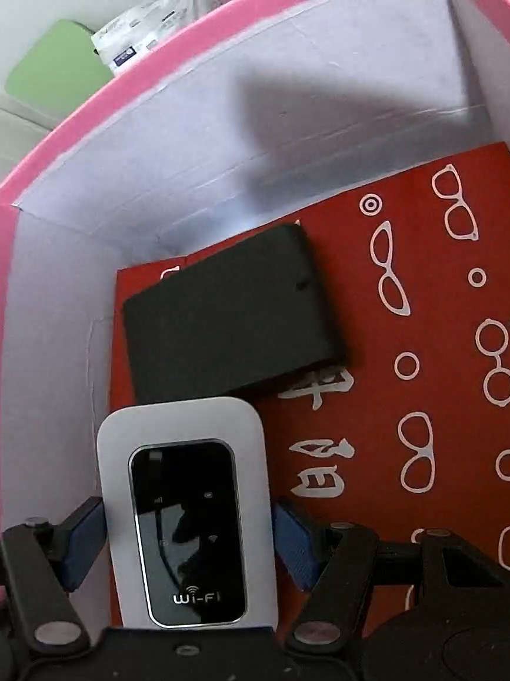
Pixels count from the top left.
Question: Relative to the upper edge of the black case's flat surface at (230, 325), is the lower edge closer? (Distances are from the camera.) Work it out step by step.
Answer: Normal (right, down, forward): [-0.49, -0.17, -0.85]
Result: yep

